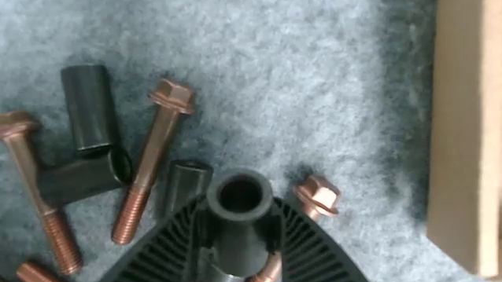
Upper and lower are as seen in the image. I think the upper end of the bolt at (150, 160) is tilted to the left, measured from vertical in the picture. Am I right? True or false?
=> False
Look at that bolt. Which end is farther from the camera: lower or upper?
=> The lower end
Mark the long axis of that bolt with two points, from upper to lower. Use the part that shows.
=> (179, 84) and (119, 243)
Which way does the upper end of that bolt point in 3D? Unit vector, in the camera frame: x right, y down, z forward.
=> (0.39, -0.89, -0.23)
